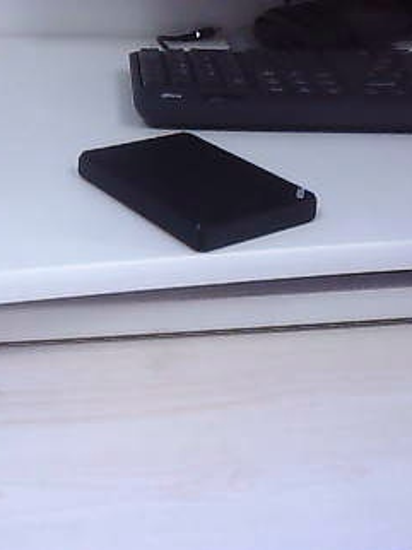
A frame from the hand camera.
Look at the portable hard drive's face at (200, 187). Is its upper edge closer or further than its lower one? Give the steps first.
Normal (right, down, forward): x=0.07, y=-0.88, z=-0.47
Result: Further
